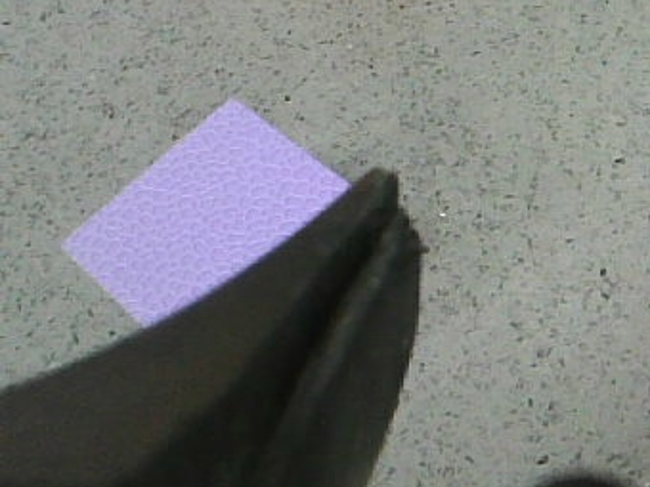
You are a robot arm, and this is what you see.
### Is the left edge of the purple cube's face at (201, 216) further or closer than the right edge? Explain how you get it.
Normal (right, down, forward): x=-0.28, y=-0.43, z=-0.86
Result: Further

